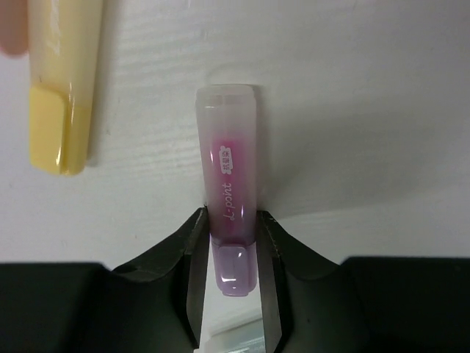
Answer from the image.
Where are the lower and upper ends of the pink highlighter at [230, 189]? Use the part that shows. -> [237, 296] and [223, 85]
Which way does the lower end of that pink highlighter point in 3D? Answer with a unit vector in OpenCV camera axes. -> [0.05, 0.88, 0.47]
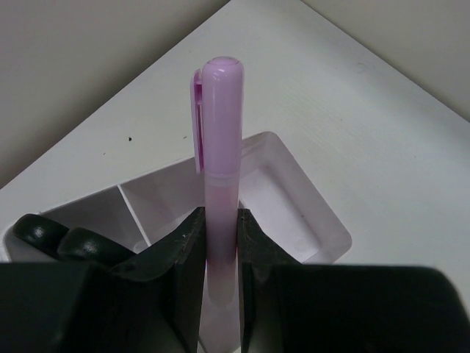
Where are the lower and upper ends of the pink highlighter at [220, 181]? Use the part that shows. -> [222, 305] and [218, 56]
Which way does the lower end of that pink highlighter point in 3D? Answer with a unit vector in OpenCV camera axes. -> [-0.01, 0.83, 0.56]
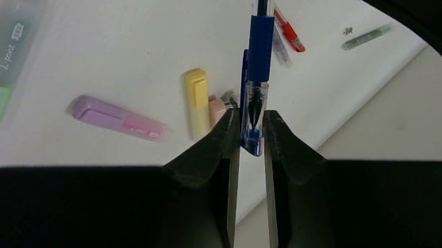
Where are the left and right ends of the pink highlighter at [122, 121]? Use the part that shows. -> [73, 105] and [166, 135]
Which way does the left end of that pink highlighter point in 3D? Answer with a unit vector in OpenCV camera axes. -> [-0.56, -0.24, -0.80]
